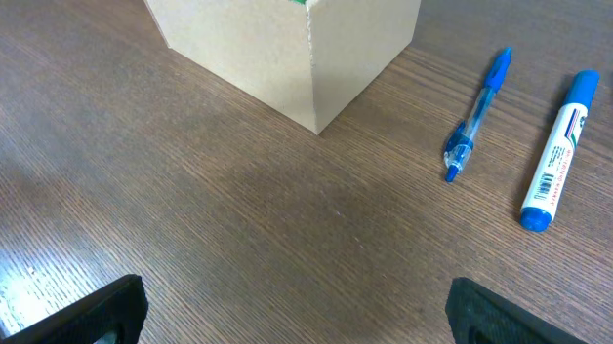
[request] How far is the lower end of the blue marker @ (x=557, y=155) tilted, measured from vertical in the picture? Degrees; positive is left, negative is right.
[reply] 20
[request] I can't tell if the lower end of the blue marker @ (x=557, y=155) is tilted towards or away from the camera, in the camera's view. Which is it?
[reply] towards
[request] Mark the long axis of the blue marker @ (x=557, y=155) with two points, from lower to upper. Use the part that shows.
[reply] (x=530, y=230) and (x=589, y=70)
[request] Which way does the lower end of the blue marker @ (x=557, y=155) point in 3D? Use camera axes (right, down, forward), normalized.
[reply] x=-0.56, y=0.72, z=-0.40
